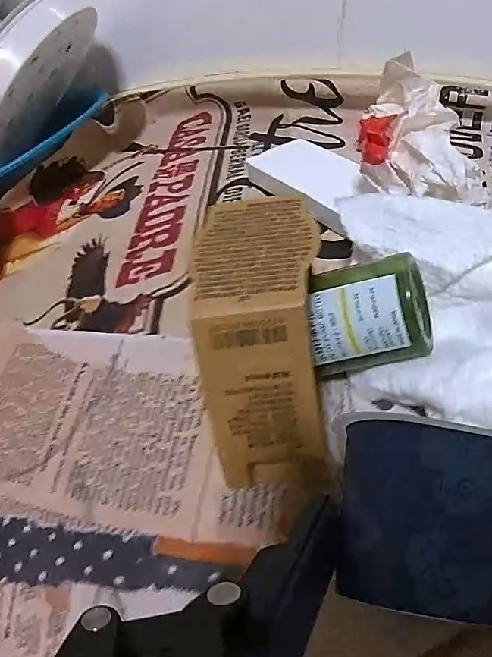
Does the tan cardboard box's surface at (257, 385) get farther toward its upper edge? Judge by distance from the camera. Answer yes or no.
no
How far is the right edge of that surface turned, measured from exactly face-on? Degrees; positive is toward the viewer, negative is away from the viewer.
7
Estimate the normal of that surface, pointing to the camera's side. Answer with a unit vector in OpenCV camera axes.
x=-0.14, y=0.37, z=-0.92
